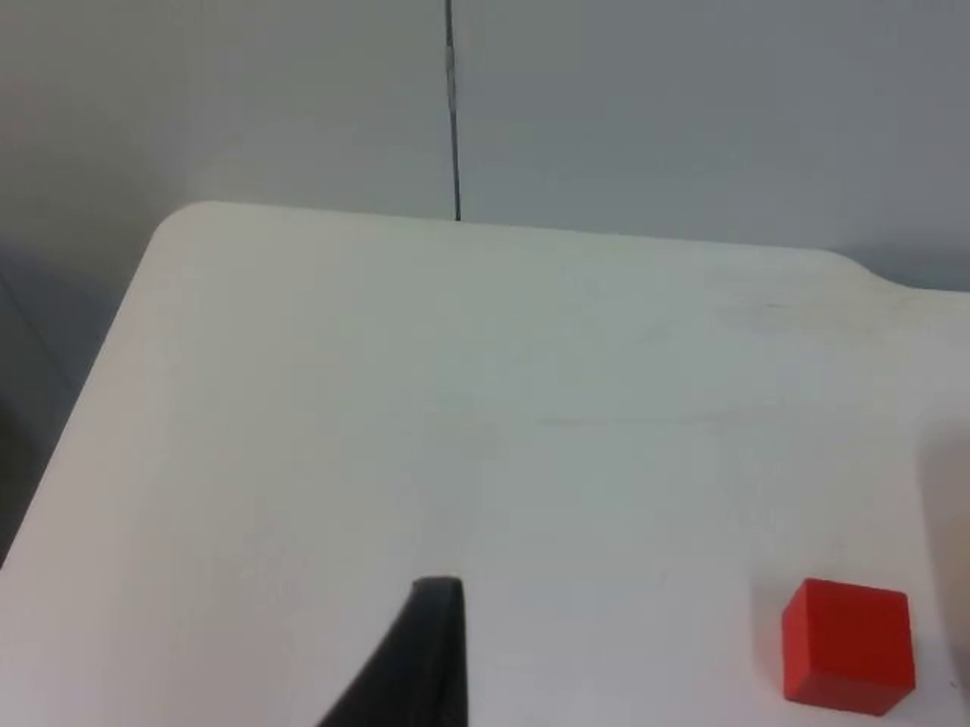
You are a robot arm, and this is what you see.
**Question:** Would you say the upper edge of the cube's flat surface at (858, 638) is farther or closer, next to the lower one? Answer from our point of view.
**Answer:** farther

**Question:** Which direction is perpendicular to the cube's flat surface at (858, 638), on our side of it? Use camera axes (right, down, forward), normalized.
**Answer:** (0.02, -0.63, -0.77)

